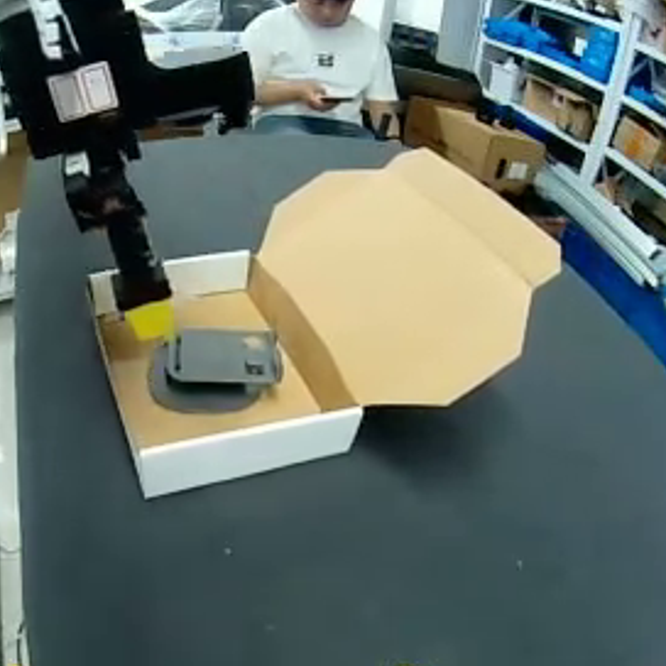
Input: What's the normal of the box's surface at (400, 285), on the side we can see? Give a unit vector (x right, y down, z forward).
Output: x=-0.33, y=-0.51, z=-0.80
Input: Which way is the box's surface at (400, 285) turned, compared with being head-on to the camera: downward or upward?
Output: upward
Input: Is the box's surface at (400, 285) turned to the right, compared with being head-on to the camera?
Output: no
